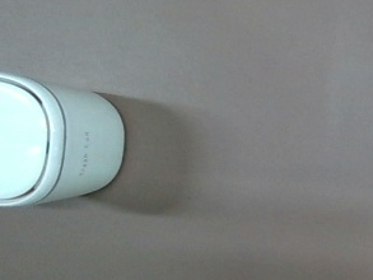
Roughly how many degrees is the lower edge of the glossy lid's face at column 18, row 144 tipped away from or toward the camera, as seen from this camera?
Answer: 0°
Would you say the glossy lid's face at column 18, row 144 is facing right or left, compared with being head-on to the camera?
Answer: Left
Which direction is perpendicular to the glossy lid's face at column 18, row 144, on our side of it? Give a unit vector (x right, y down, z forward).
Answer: (-0.35, -0.01, -0.94)
